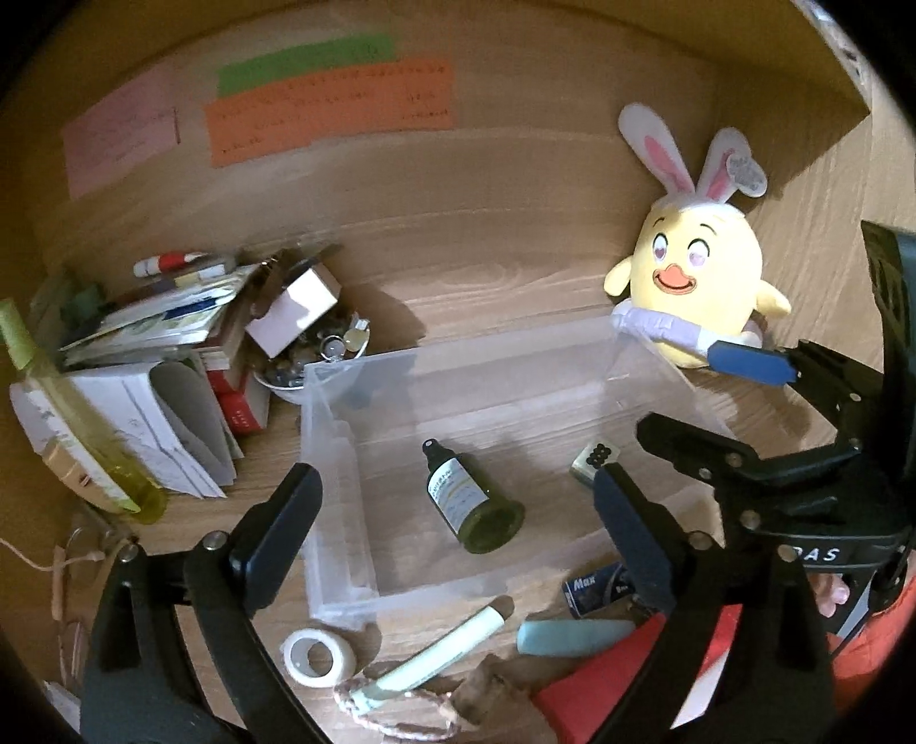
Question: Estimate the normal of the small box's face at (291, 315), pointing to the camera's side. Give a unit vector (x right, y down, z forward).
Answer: (0.29, 0.40, -0.87)

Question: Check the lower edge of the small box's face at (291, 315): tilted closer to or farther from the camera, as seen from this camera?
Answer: farther from the camera

